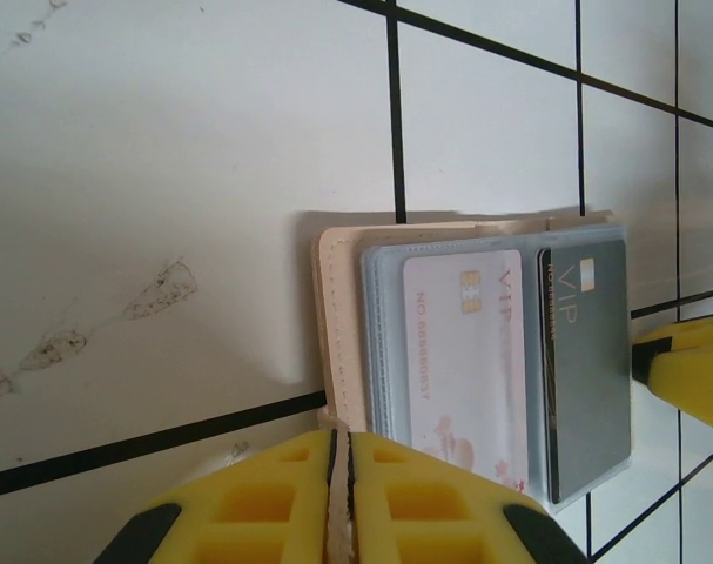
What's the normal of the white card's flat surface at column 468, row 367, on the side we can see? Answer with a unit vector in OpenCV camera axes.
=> x=0.63, y=0.01, z=-0.78
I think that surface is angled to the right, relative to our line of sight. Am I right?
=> yep
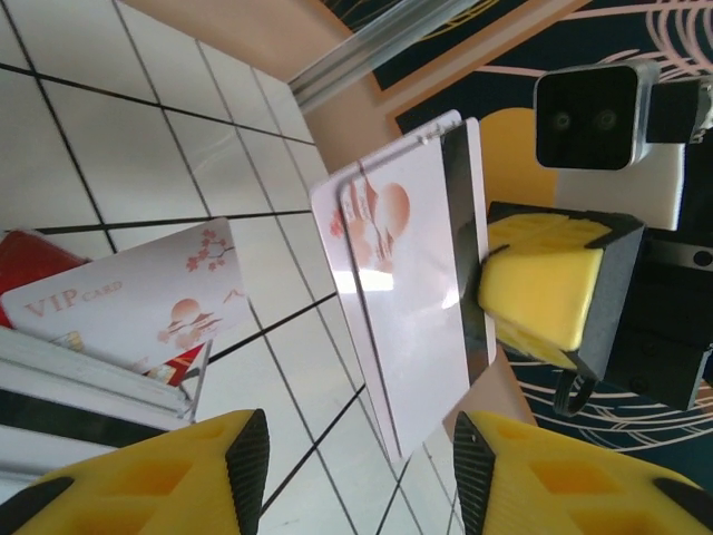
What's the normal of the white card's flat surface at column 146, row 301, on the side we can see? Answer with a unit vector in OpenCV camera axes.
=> x=0.70, y=0.25, z=-0.67
